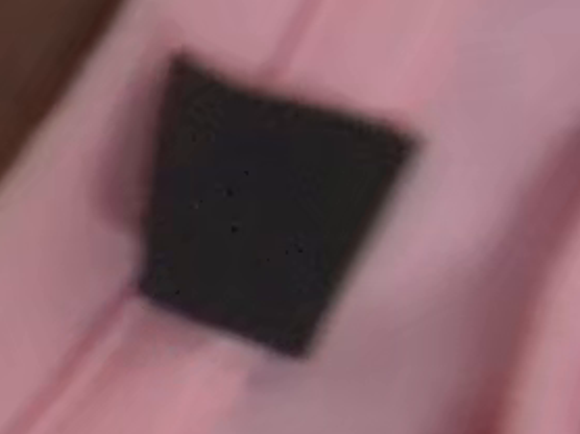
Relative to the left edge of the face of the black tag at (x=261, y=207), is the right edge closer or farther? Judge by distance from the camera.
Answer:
Farther.
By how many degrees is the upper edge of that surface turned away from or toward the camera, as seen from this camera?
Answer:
Away from the camera by 1 degree.
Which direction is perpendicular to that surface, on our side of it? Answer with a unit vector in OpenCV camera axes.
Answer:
x=0.57, y=-0.01, z=-0.82
